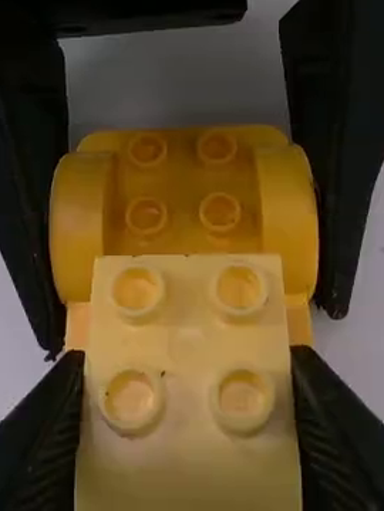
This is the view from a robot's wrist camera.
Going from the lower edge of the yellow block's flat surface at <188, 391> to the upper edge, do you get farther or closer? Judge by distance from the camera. Farther
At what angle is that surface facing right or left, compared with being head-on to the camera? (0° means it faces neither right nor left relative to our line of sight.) Left by 2 degrees
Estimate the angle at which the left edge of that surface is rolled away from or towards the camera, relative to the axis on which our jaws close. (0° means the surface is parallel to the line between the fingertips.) Away from the camera by 1 degree
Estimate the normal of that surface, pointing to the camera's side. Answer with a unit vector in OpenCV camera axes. x=-0.02, y=-0.41, z=-0.91
